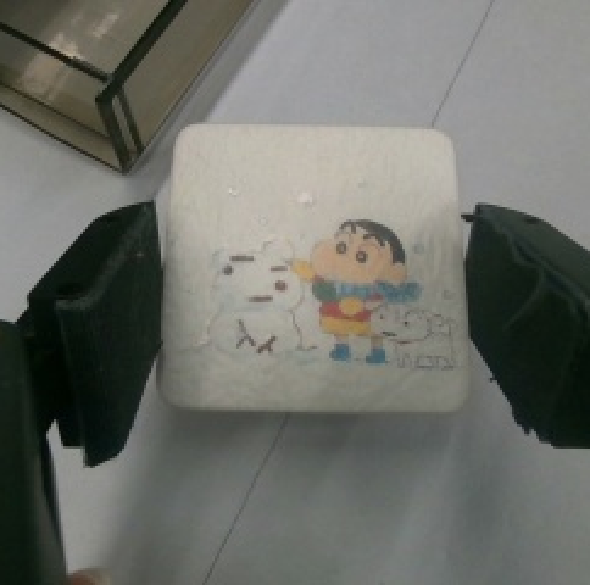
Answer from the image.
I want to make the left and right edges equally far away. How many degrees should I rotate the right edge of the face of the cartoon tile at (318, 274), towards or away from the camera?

Turn it towards the camera by 2 degrees.

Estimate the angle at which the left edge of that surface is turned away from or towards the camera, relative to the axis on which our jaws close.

Away by 2 degrees.

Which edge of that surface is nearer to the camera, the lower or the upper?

Lower.

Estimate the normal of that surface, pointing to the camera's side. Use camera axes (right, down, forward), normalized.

[0.00, -0.24, -0.97]

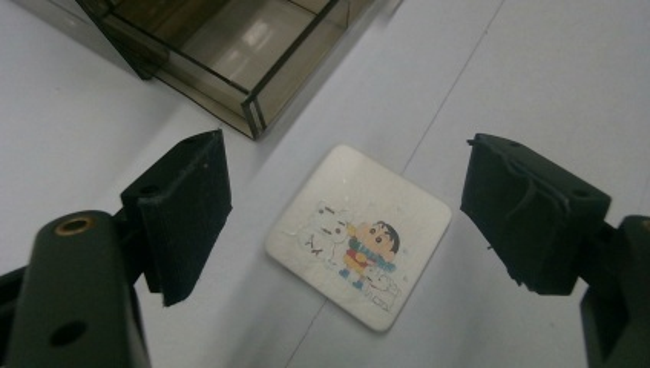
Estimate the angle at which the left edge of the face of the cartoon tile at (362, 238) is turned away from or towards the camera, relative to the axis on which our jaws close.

Away by 3 degrees.

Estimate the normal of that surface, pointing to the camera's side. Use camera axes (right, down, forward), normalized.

[-0.05, -0.35, -0.94]

